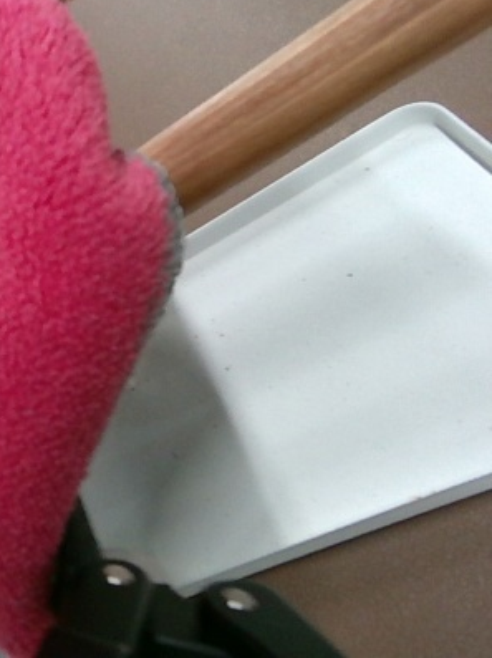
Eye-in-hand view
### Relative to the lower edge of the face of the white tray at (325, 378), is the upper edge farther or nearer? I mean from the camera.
farther

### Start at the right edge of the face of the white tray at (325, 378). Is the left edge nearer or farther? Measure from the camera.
farther

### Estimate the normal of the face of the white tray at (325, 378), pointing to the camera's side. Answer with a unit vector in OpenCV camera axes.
(-0.38, -0.47, -0.79)

